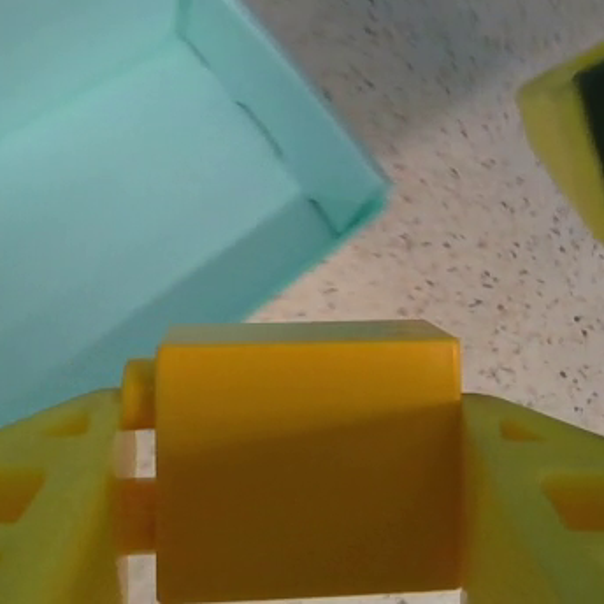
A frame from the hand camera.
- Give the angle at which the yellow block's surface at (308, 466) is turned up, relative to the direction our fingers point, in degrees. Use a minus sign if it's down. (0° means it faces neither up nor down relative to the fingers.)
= 30
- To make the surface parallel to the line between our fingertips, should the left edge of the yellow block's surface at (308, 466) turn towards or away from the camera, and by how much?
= Turn it away from the camera by 4 degrees.
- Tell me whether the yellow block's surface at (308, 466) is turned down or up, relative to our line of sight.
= Down.
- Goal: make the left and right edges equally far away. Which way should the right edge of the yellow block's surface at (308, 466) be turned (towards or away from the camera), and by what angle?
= Turn it towards the camera by 5 degrees.
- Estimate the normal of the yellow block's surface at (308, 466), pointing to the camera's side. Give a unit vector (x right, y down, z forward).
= (0.08, 0.12, -0.99)
